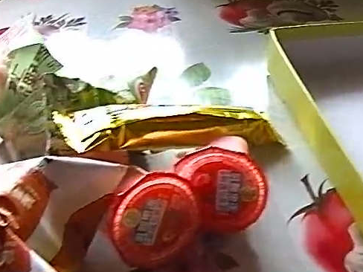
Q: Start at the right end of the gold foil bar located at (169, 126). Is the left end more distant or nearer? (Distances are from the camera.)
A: Nearer
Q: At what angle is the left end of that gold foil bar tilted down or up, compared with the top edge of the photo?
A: 3° down
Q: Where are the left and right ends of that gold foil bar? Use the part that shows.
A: (57, 133) and (282, 121)
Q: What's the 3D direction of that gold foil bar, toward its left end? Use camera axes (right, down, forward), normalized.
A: [-0.91, 0.05, -0.41]
